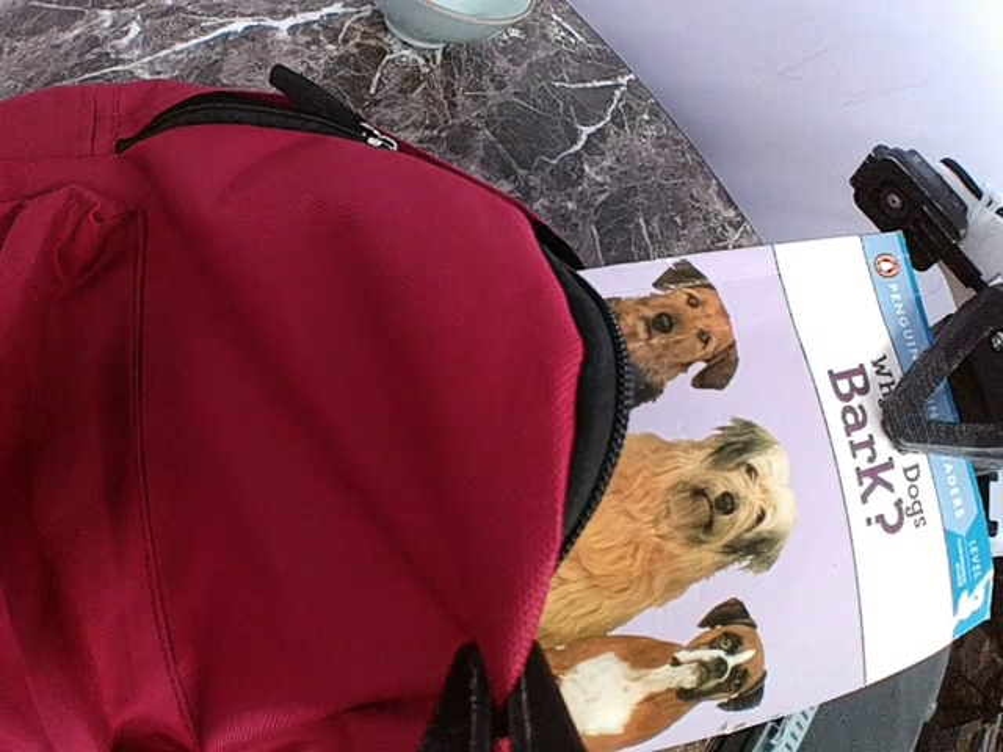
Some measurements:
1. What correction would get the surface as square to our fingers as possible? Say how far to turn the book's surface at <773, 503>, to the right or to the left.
Turn it right by 8°
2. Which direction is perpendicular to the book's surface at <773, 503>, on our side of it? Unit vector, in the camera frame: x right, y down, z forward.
(-0.10, -0.26, -0.96)
